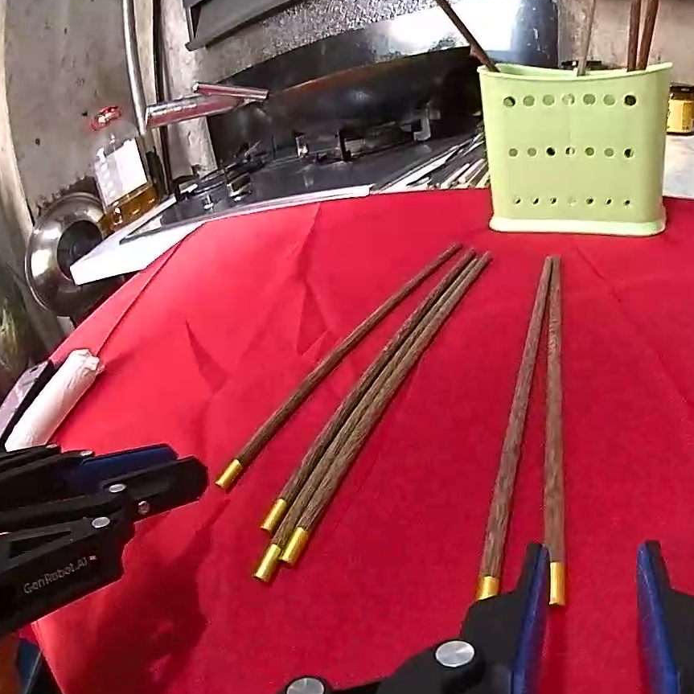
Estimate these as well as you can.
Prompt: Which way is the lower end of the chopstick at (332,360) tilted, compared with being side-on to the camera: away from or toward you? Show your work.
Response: Ends: lower (220,488); upper (459,244)
Axis, upper to lower (right, down, forward): x=-0.60, y=0.57, z=-0.56
Result: Toward

